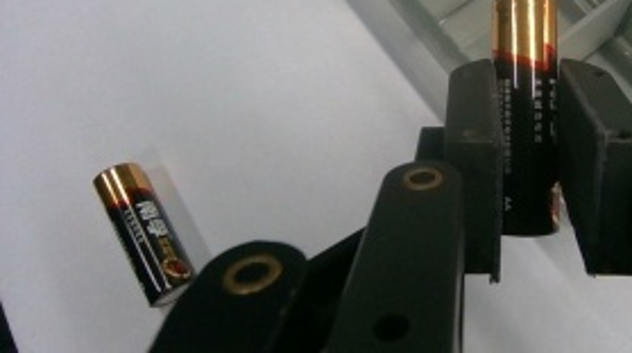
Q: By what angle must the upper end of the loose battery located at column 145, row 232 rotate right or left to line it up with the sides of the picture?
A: turn it right by 25°
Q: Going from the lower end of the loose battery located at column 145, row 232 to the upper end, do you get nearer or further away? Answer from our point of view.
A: further away
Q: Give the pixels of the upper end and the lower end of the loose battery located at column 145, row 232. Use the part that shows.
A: column 113, row 166 and column 176, row 299
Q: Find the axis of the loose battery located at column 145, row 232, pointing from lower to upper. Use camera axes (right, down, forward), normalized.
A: [-0.50, -0.81, 0.31]
